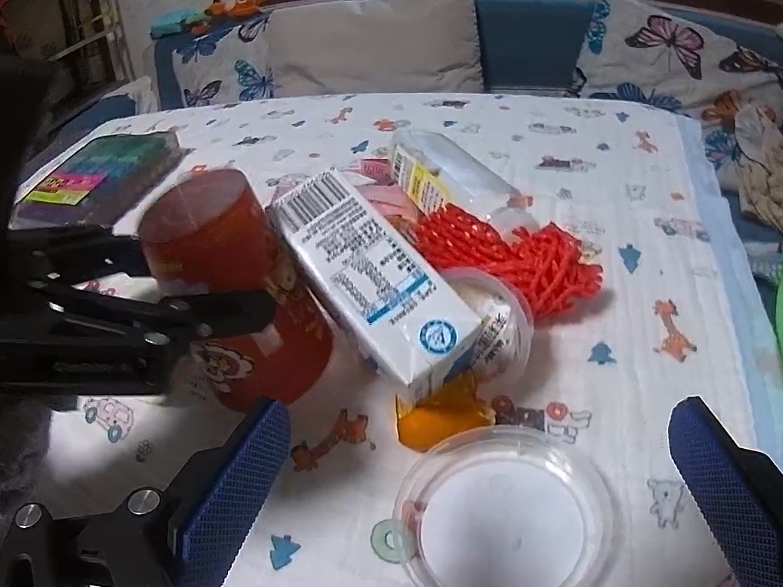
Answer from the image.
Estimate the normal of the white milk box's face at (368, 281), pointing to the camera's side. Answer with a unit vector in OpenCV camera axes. (-0.05, -0.37, -0.93)
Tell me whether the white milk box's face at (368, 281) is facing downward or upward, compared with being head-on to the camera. Up.
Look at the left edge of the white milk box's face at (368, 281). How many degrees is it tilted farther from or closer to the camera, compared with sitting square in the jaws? Closer by 7°.
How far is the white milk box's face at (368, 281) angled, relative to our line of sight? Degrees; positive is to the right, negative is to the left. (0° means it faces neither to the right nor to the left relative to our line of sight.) -6
